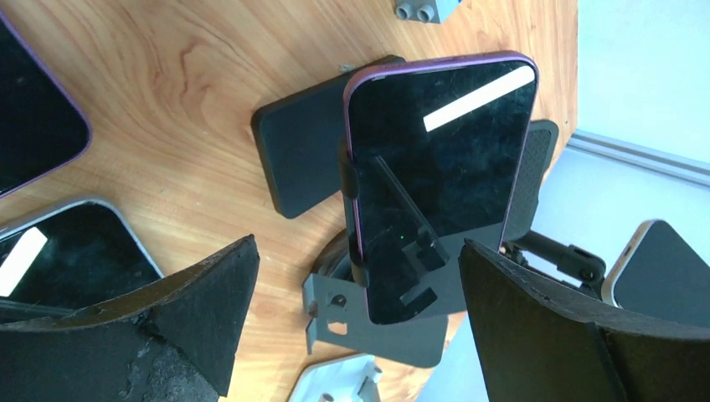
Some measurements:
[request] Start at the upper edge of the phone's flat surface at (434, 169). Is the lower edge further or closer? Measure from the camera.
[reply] Further
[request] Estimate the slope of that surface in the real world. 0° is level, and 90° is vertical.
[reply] 37°
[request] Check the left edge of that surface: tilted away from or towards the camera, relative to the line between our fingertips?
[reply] Towards
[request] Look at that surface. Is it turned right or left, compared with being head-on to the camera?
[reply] Right
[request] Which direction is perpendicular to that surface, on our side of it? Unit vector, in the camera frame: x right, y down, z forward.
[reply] (0.13, 0.59, -0.80)
